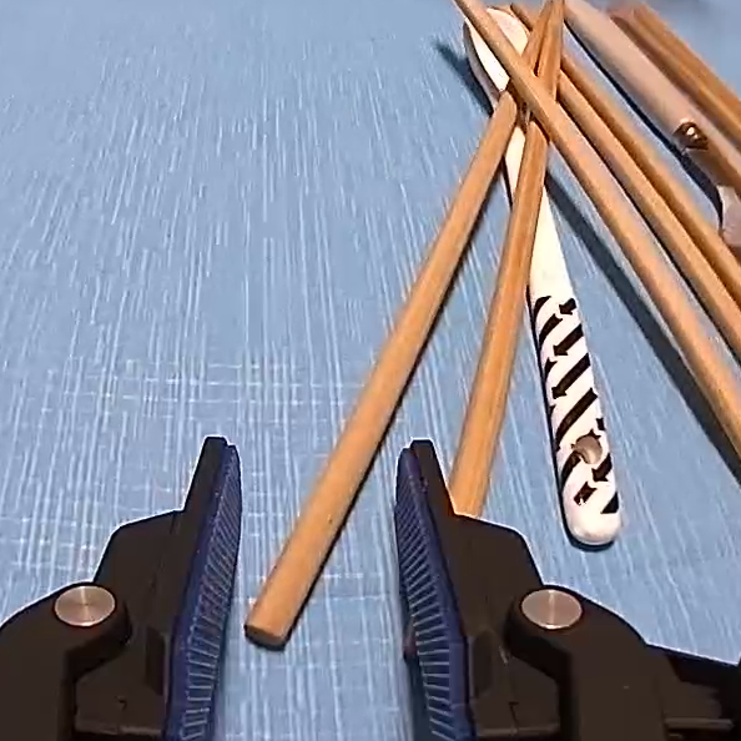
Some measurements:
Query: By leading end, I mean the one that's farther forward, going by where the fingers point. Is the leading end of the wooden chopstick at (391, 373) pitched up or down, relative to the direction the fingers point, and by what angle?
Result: 28 degrees up
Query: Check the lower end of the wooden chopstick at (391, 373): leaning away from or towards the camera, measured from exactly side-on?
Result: towards
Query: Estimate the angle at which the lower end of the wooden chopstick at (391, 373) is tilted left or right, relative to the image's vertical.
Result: 25 degrees left
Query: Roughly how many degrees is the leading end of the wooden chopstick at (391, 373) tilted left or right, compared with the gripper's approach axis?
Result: 26 degrees right
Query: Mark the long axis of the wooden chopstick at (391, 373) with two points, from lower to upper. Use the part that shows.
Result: (259, 643) and (513, 97)
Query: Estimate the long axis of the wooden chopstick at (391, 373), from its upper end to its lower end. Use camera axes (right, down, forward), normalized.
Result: [-0.35, 0.71, -0.61]
